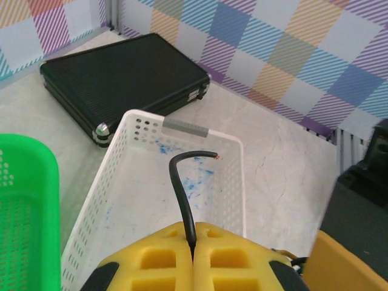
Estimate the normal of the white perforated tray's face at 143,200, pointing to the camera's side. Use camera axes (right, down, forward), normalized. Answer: [0.25, -0.60, -0.76]
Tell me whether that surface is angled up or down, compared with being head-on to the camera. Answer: Up.
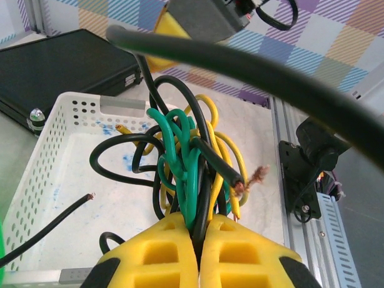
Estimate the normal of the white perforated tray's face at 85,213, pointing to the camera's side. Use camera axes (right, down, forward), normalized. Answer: [0.25, -0.68, -0.69]
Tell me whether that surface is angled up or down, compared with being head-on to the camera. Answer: Up.
